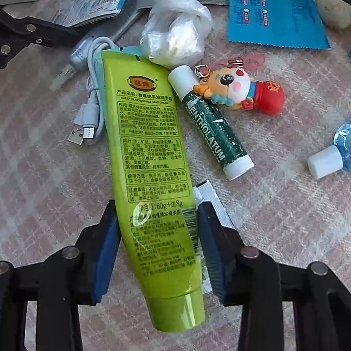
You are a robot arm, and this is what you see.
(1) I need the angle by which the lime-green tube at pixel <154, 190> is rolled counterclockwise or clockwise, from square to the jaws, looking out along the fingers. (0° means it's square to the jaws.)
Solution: 12° CCW
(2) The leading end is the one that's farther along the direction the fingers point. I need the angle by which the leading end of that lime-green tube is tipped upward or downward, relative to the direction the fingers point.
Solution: 56° up
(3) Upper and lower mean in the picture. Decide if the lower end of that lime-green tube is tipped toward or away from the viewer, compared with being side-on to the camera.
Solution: toward
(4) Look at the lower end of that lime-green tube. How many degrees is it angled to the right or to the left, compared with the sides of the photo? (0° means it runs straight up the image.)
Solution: 10° right
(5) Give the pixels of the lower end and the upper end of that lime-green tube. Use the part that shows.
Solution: <180, 331> and <132, 46>
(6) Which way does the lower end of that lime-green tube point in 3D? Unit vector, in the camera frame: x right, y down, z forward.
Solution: (0.18, 0.97, -0.18)
